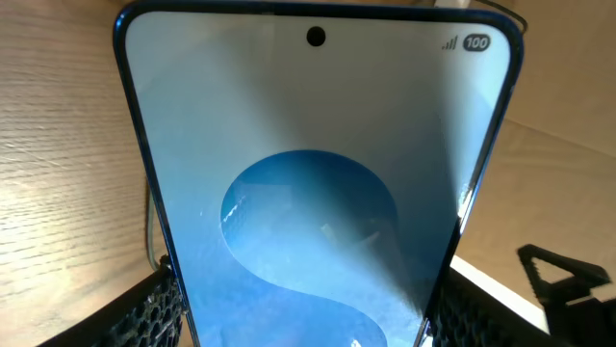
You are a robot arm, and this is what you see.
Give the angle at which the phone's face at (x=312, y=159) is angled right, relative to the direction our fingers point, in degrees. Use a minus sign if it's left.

-1

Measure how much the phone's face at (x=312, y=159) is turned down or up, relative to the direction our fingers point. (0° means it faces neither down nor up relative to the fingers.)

Down by 1°.

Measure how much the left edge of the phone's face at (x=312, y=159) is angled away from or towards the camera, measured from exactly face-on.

Away from the camera by 1°.

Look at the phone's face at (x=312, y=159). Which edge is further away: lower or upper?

The lower edge.

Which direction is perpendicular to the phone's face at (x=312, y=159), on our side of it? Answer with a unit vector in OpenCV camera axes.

(-0.03, 0.46, -0.89)

